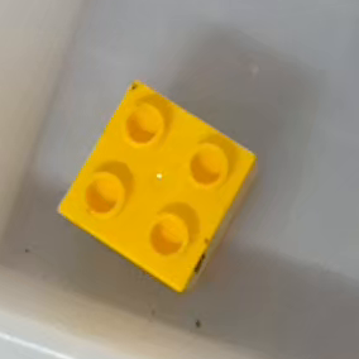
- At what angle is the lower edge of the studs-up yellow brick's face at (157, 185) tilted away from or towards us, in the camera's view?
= towards by 6 degrees
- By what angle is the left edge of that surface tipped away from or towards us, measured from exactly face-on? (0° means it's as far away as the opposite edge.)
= away by 5 degrees
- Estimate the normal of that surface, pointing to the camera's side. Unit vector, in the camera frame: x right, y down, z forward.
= (-0.07, -0.12, -0.99)
